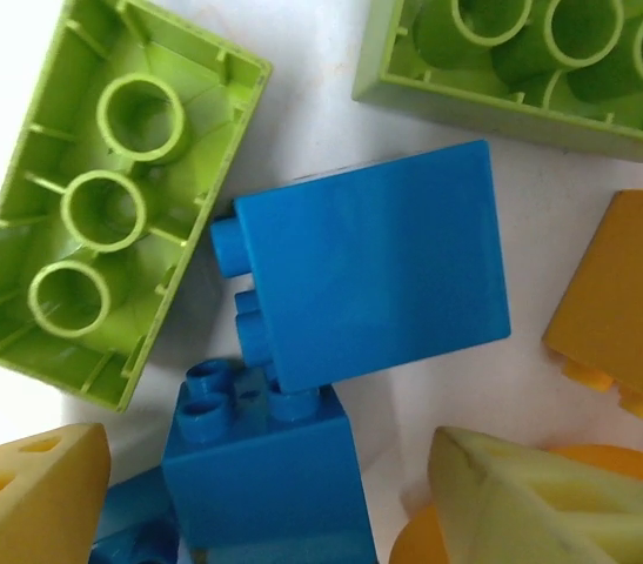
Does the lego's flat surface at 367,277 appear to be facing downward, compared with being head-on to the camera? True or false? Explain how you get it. Normal (right, down, forward): [0.18, 0.18, -0.97]
Result: True
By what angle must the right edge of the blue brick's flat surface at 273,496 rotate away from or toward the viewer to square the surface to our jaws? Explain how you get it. Normal (right, down, forward): [0.18, 0.17, -0.97]
Line between the fingertips: [0.99, 0.01, 0.11]
Result: Turn it 4° toward the viewer
